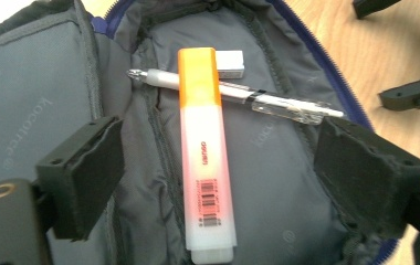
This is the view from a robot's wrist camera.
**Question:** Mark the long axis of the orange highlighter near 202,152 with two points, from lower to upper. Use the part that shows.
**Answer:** 210,263 and 195,48

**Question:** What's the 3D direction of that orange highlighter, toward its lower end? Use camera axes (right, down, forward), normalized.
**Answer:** (0.08, 0.95, -0.31)

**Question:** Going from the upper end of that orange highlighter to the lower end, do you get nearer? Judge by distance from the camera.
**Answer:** Yes.

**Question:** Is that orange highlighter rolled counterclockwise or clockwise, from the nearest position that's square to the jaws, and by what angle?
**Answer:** 5 degrees CCW.

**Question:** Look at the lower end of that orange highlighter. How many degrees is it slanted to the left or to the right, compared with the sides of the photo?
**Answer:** 4 degrees right.

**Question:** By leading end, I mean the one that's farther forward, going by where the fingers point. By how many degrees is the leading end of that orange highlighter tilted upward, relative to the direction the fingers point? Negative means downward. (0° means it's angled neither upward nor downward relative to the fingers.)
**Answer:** 54

